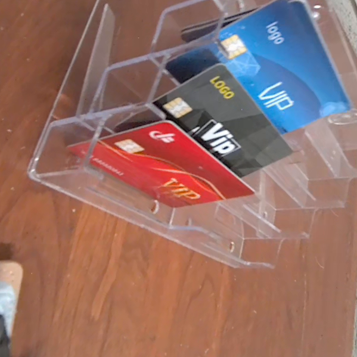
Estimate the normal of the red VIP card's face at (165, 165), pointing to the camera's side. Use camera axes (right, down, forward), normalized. x=-0.07, y=0.93, z=-0.35
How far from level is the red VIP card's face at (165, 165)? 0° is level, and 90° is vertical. 76 deg
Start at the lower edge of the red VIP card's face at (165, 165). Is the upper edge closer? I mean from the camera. yep
